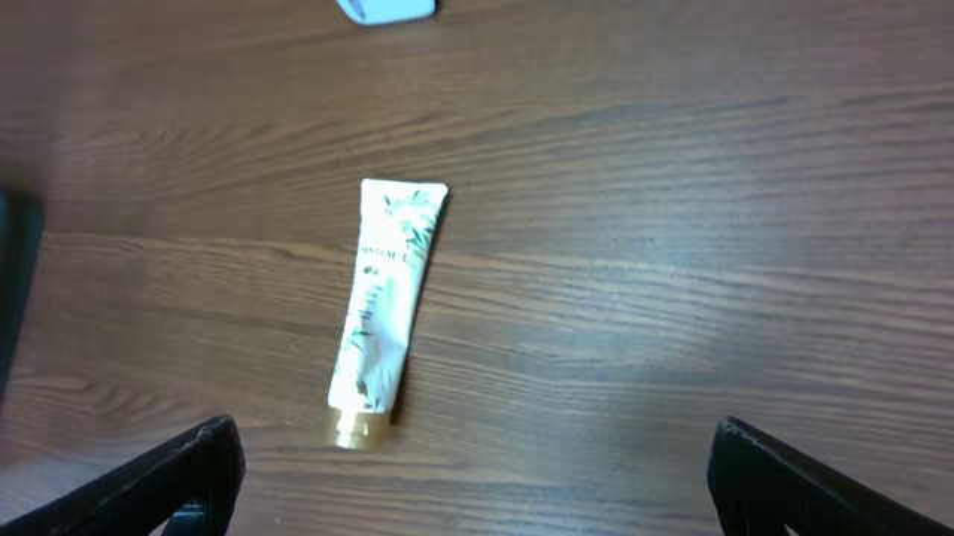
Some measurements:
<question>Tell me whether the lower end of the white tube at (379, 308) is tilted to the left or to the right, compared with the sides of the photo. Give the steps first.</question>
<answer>Ends: lower (351, 448); upper (405, 176)
Result: left</answer>
